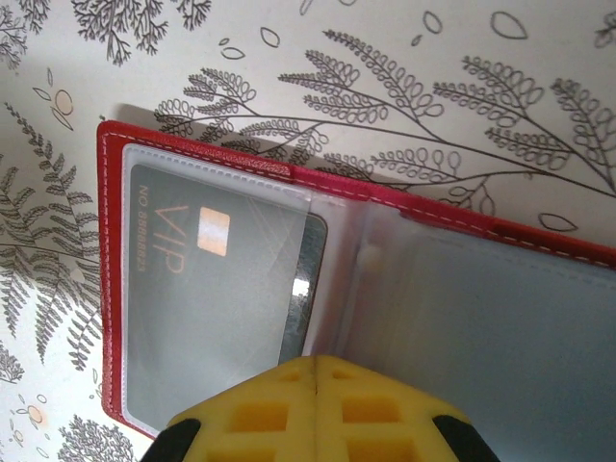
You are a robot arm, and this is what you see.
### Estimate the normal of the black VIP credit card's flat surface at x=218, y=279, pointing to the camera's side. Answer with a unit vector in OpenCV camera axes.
(-0.39, 0.23, -0.89)

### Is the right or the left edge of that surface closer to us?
right

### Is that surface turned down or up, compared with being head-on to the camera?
down

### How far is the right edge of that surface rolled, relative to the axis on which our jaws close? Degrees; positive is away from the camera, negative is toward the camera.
-23

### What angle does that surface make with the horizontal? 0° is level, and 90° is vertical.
1°

